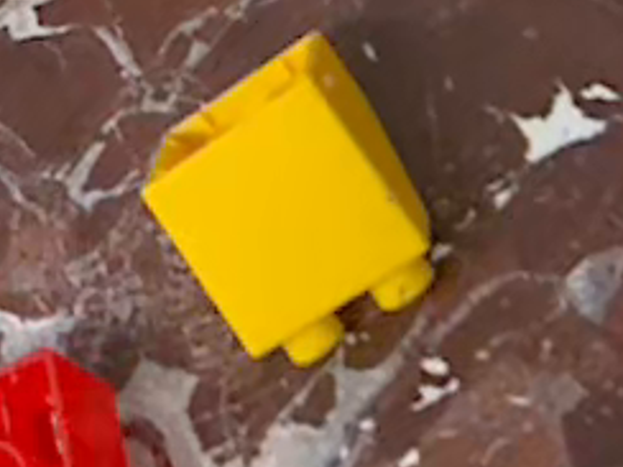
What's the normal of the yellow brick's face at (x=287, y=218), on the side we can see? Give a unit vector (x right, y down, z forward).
(-0.07, 0.28, -0.96)
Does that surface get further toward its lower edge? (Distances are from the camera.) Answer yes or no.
Yes
